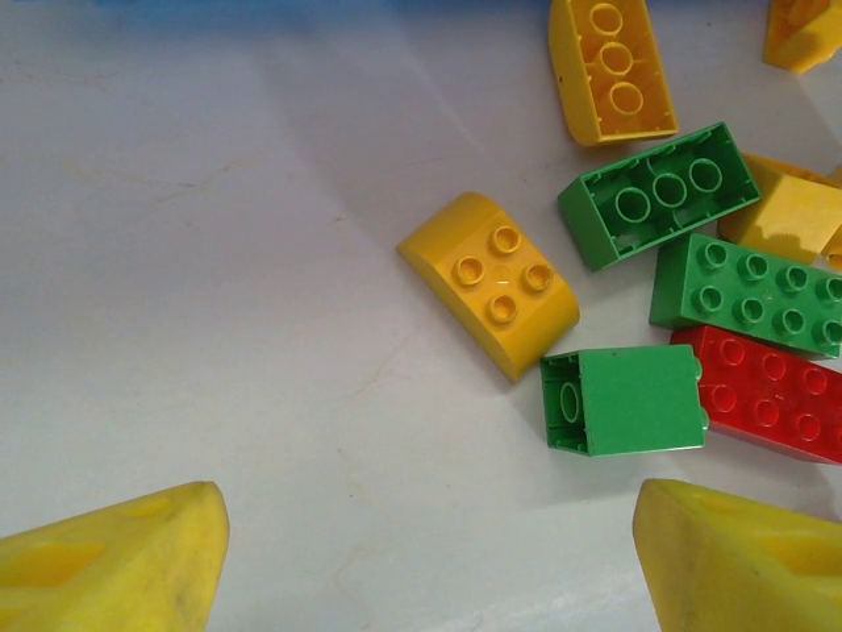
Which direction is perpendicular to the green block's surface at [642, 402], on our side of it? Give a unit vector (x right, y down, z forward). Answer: x=0.15, y=-0.17, z=-0.97
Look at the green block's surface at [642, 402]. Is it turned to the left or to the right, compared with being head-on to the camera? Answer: Right
